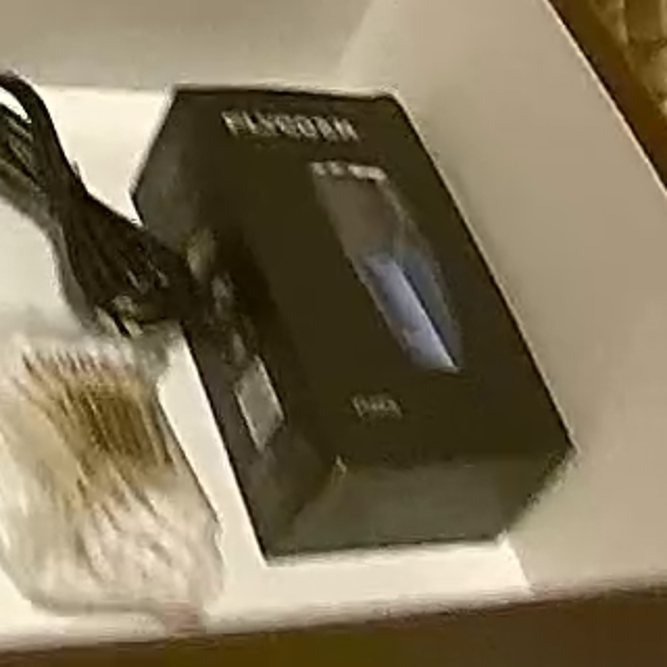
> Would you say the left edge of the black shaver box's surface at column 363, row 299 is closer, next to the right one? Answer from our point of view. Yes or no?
yes
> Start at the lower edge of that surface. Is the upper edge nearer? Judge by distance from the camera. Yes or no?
no
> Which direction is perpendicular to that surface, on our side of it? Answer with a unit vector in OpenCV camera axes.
[0.44, -0.60, -0.67]
